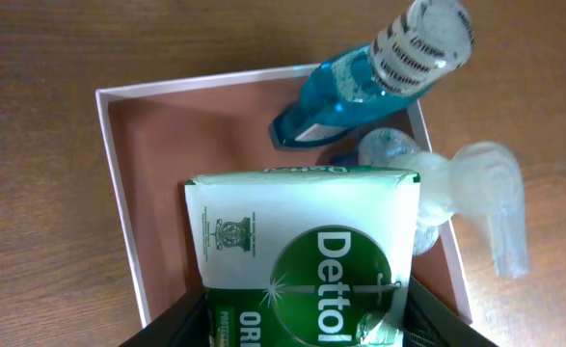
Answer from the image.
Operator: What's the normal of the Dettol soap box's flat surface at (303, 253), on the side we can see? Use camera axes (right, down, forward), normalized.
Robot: (-0.05, -0.01, -1.00)
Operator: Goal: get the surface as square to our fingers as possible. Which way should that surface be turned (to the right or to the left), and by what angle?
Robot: Turn it 2 degrees left
